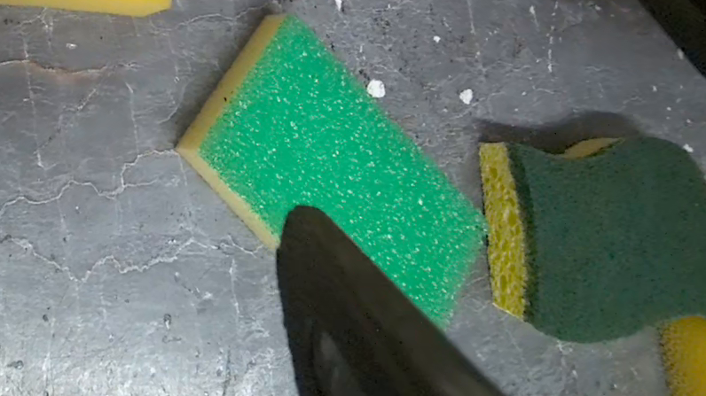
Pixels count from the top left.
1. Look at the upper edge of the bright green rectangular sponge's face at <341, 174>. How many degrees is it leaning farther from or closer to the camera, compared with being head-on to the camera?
5 degrees closer
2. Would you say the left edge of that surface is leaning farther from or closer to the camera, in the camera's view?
Closer
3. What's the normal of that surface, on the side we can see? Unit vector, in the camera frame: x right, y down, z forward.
[0.65, 0.09, -0.75]
